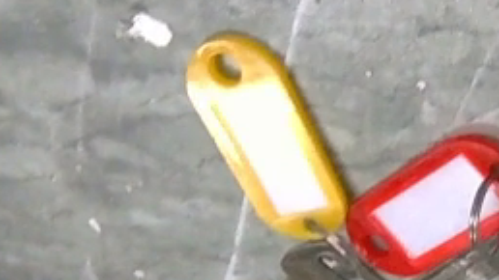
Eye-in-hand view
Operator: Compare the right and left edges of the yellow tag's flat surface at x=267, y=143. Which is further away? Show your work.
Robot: Normal (right, down, forward): x=-0.44, y=0.51, z=-0.74
Result: left
